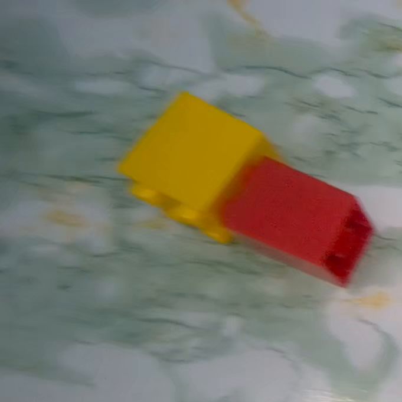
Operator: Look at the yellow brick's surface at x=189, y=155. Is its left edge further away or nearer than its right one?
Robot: Further away.
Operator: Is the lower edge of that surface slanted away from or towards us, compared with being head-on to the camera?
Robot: Towards.
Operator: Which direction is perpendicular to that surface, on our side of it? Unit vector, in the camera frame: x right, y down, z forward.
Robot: x=-0.39, y=-0.41, z=-0.82
